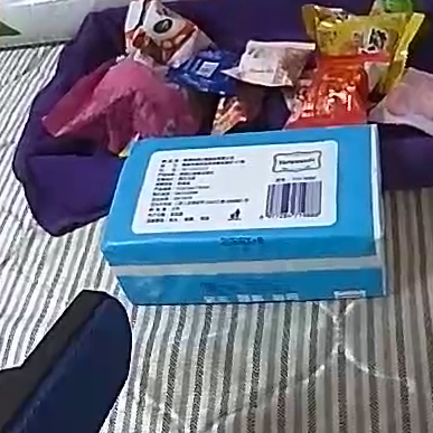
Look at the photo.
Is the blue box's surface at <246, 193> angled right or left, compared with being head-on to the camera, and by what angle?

16 degrees left

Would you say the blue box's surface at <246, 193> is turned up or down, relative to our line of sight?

up

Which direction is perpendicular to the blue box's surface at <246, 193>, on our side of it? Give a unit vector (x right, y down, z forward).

[-0.24, -0.64, -0.74]

